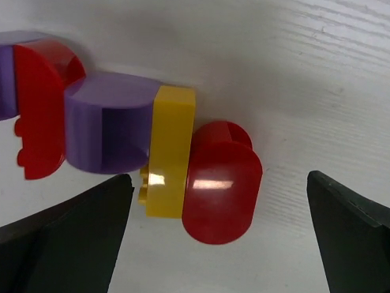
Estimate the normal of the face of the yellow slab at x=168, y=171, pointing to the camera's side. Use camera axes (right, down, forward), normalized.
[0.01, 0.45, -0.89]

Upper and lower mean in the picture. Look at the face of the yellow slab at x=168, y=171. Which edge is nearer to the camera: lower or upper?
The upper edge.

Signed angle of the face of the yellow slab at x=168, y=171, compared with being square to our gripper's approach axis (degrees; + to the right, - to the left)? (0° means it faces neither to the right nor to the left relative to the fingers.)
7

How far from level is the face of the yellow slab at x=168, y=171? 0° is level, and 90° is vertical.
13°.

